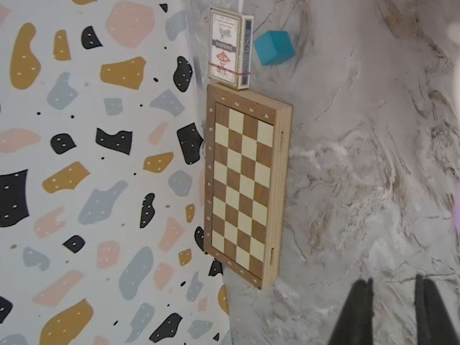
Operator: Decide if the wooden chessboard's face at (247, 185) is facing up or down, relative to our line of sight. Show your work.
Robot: Normal (right, down, forward): (-0.77, 0.28, -0.58)
Result: Down.
